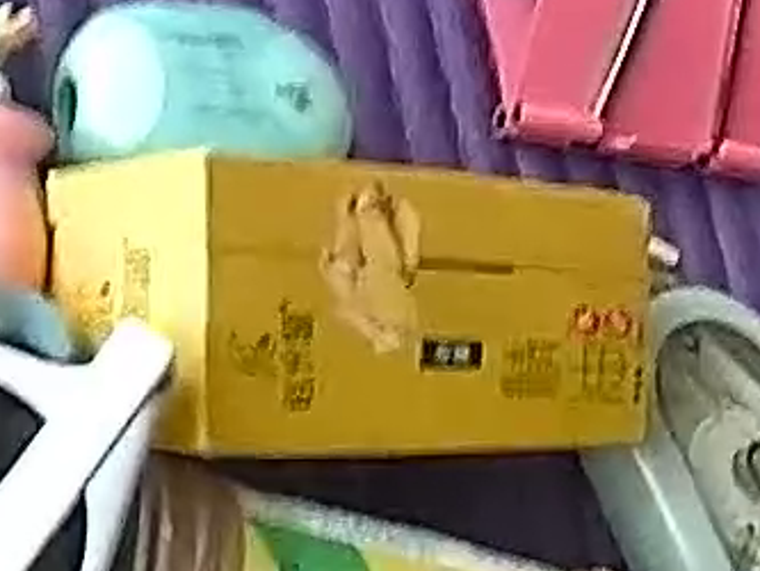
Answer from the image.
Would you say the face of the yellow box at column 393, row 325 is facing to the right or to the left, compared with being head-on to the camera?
To the right.
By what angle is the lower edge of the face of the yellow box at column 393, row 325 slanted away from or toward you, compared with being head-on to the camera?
Toward me by 1 deg.
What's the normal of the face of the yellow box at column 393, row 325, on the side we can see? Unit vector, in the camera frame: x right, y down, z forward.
x=0.65, y=-0.03, z=-0.76
